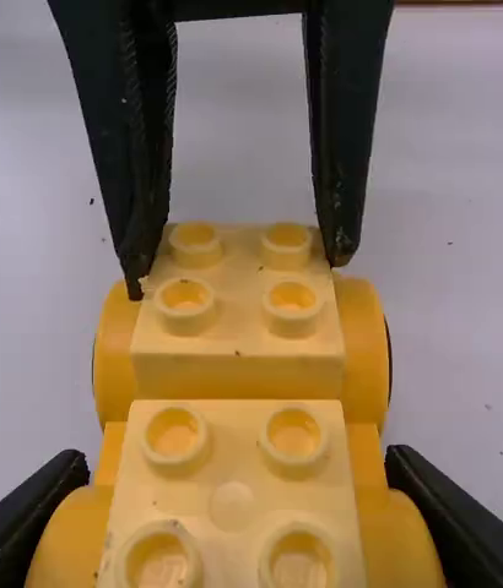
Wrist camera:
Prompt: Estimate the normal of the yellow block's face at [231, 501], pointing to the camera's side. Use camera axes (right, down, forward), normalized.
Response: (0.01, -0.70, -0.71)

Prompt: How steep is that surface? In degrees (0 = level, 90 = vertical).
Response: 2 degrees

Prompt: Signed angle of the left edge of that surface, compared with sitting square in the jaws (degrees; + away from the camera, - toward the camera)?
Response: 0

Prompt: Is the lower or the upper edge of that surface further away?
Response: Upper

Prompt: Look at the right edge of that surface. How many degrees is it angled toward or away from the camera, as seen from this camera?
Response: 2 degrees toward

